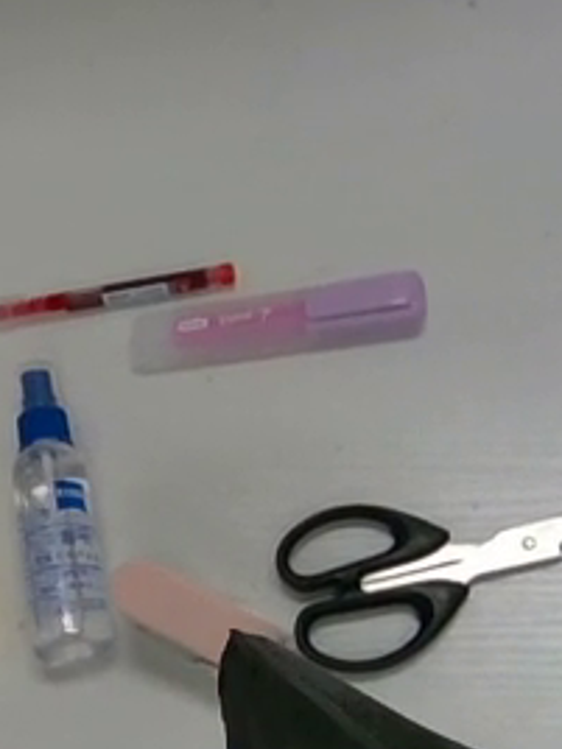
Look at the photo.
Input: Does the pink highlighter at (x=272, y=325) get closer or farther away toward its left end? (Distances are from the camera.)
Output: Farther away.
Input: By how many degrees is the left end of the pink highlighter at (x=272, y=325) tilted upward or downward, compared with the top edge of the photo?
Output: Downward by 8 degrees.
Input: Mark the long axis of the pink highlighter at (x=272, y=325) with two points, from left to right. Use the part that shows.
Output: (x=130, y=346) and (x=425, y=303)
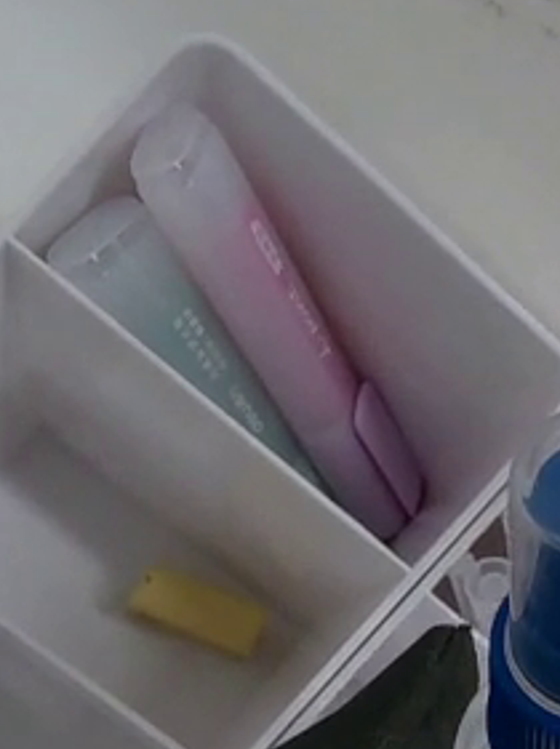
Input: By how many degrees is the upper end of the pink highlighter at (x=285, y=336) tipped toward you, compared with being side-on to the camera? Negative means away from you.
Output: 35
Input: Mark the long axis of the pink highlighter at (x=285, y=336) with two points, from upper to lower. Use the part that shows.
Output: (x=151, y=118) and (x=404, y=529)
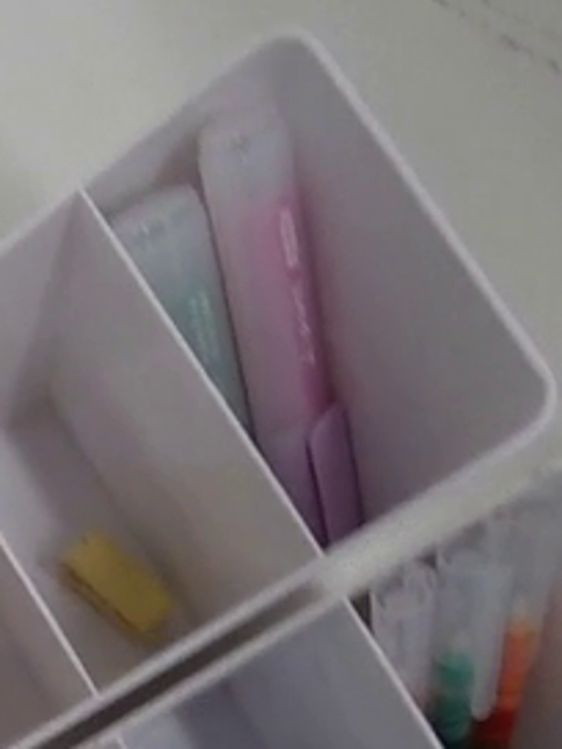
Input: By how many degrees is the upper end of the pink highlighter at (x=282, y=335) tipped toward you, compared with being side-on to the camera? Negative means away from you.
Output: 27
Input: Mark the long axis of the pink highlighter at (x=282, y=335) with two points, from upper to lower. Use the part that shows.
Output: (x=229, y=113) and (x=330, y=541)
